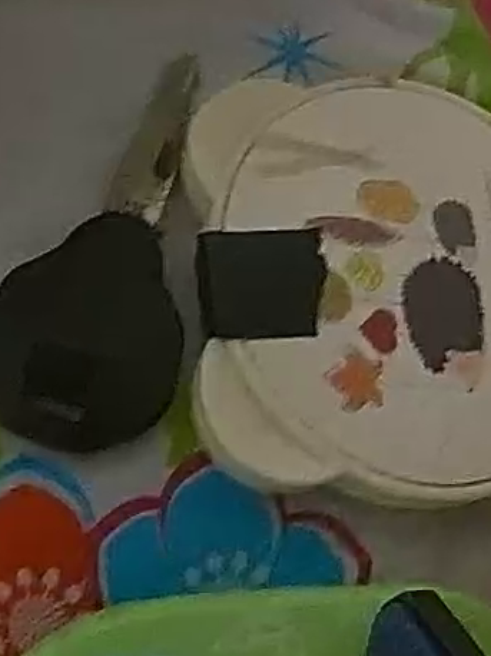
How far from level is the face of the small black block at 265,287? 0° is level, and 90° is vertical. 1 degree
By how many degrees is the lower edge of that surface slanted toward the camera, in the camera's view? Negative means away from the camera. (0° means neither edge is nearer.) 22
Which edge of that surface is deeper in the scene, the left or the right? The right edge
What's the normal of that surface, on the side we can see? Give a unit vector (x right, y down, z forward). x=0.21, y=-0.33, z=-0.92
